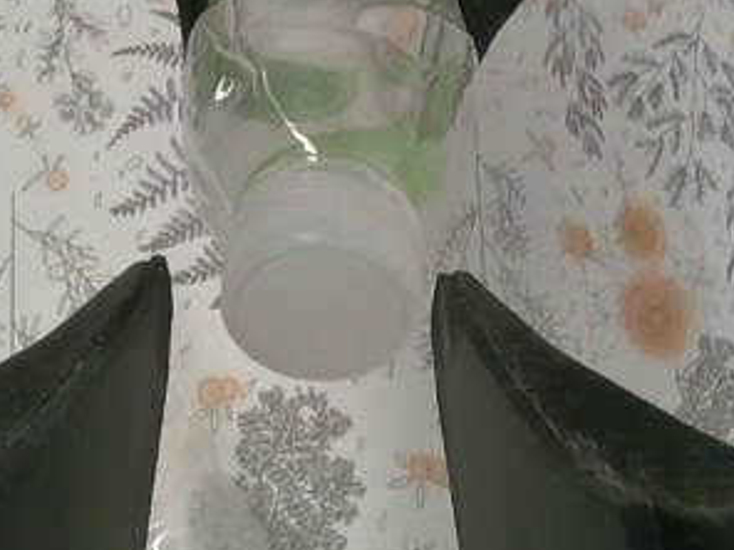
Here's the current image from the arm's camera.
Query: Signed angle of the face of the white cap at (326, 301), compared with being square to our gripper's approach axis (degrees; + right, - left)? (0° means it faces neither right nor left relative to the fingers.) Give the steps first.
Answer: Normal (right, down, forward): x=0.14, y=0.53, z=-0.84
Fingers: x=-0.03, y=-0.83, z=0.56
Result: 6
